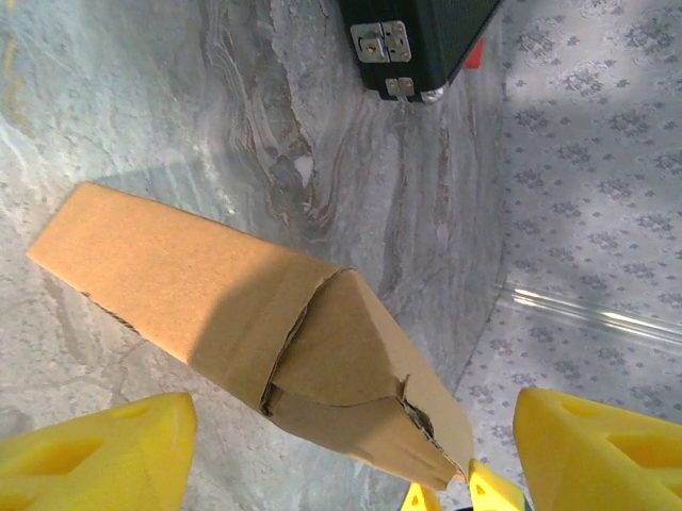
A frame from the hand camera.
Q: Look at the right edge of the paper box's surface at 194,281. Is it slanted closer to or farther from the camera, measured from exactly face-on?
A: Closer to the camera
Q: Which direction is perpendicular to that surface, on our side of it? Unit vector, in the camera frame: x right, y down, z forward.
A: x=-0.40, y=-0.46, z=-0.79
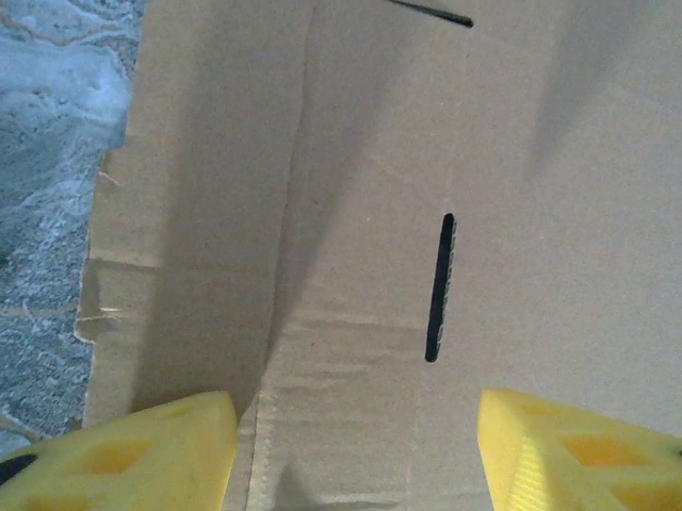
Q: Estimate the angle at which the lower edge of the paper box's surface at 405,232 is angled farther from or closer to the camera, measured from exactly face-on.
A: Closer to the camera by 3 deg
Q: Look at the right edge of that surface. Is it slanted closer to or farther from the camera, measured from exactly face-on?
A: Farther from the camera
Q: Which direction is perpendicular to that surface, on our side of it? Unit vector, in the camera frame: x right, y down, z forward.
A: x=0.39, y=0.00, z=-0.92
